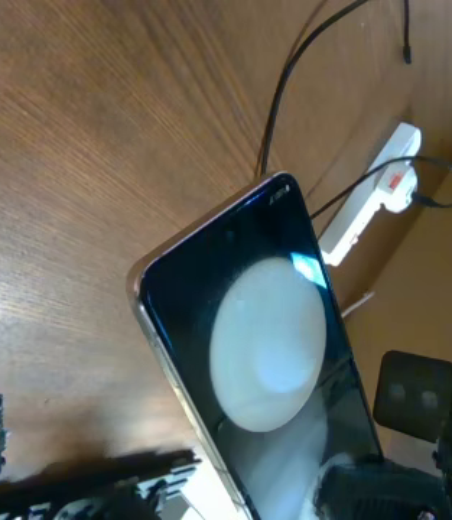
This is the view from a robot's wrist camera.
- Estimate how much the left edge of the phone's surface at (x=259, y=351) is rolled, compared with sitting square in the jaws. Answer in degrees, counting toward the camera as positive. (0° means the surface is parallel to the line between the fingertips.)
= 42
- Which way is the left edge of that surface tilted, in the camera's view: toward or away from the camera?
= Toward the camera
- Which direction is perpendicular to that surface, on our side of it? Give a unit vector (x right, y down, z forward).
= [0.66, 0.06, -0.75]
